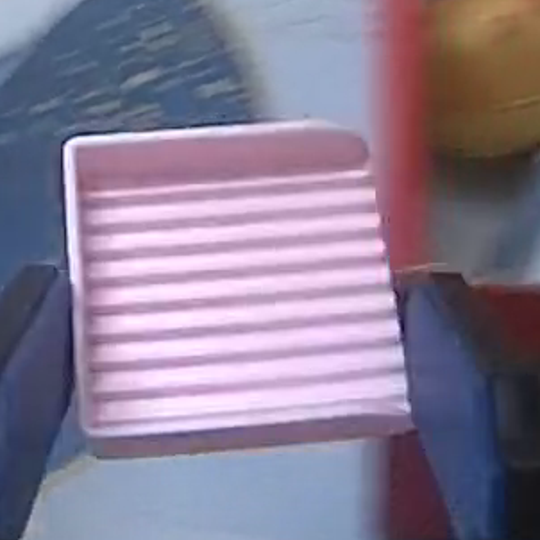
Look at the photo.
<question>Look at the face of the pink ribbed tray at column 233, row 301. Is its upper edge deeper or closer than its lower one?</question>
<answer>deeper</answer>
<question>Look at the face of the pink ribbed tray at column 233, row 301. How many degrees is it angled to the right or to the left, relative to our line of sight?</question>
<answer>right by 2°</answer>
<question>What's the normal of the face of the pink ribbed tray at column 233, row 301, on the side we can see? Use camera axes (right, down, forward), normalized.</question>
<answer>[0.05, -0.42, -0.91]</answer>
